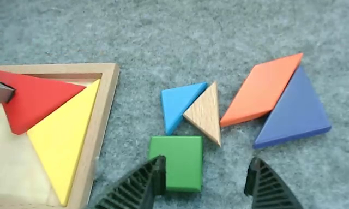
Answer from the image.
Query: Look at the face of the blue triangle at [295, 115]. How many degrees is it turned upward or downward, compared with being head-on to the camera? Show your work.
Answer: Normal (right, down, forward): x=-0.24, y=-0.45, z=-0.86
Result: 24° upward
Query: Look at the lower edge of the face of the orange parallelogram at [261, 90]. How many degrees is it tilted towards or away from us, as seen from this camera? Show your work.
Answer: Normal (right, down, forward): x=-0.22, y=-0.43, z=-0.87
Result: 29° towards us
